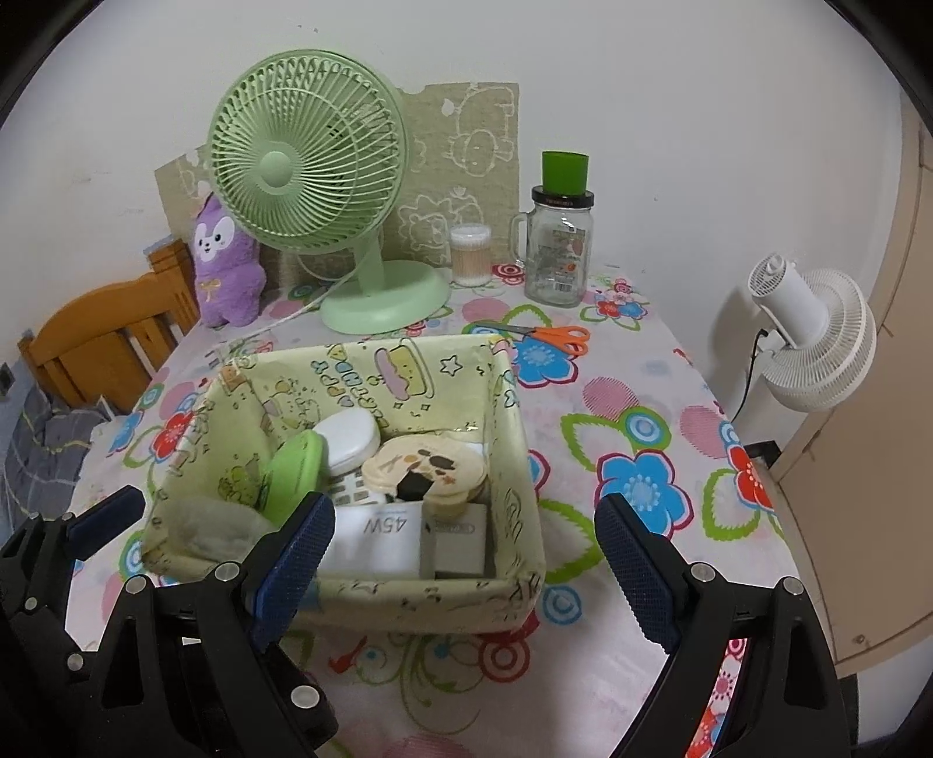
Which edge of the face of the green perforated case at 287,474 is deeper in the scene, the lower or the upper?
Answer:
The upper edge
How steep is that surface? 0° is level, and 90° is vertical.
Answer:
40°
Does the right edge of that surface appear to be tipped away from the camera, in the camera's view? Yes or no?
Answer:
No
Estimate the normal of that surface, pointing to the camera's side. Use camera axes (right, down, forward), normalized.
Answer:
(-0.65, -0.43, -0.63)
